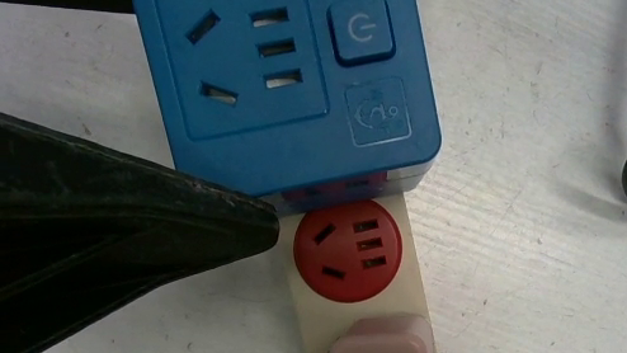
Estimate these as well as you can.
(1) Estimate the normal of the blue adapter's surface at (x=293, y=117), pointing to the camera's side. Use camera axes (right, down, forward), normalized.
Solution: (-0.12, -0.13, -0.98)
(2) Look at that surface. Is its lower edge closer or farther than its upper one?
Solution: closer
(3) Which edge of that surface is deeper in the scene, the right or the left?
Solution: the left edge
